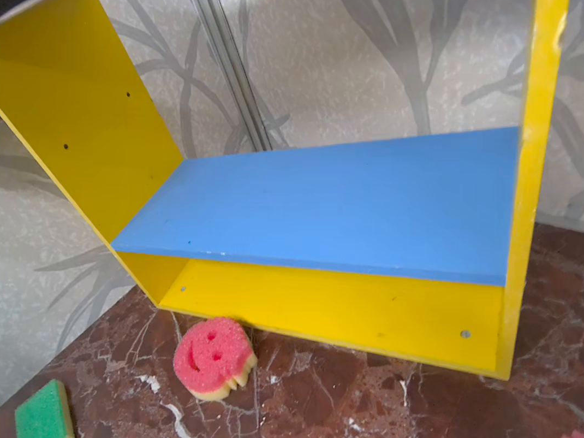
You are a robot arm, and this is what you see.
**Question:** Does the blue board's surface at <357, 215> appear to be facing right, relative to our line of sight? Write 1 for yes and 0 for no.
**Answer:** 0

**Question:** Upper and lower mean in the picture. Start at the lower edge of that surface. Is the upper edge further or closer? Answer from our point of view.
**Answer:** Further.

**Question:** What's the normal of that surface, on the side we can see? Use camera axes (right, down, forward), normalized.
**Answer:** x=-0.31, y=-0.76, z=-0.58

